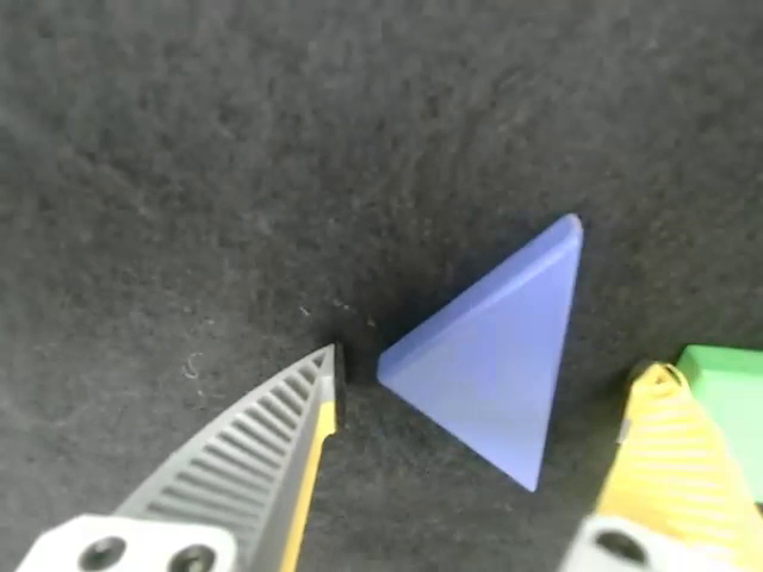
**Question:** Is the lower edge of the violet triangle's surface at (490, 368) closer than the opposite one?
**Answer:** No.

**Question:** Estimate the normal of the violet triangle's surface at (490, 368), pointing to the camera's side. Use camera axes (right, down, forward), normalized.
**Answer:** (-0.07, 0.60, -0.79)

